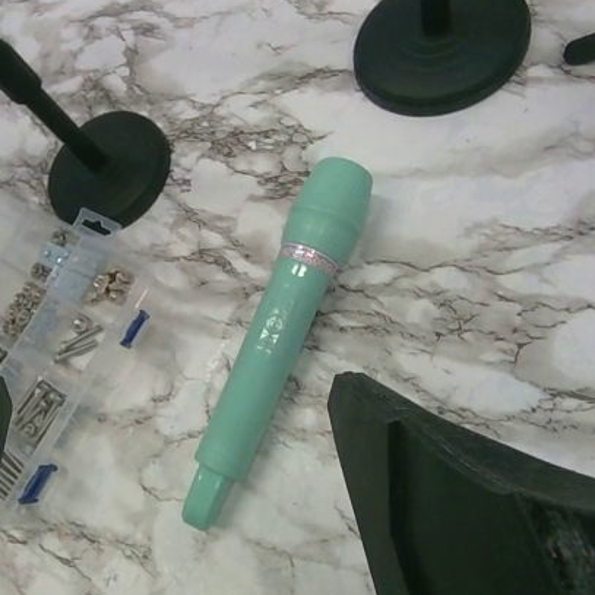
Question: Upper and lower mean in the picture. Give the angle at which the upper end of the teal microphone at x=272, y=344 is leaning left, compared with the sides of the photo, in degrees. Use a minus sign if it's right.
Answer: -22

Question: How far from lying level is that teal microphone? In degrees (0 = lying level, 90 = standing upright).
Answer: 4°

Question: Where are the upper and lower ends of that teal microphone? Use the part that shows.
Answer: x=346, y=159 and x=196, y=528

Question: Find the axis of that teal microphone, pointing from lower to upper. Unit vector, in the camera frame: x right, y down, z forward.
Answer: (0.36, -0.92, 0.17)

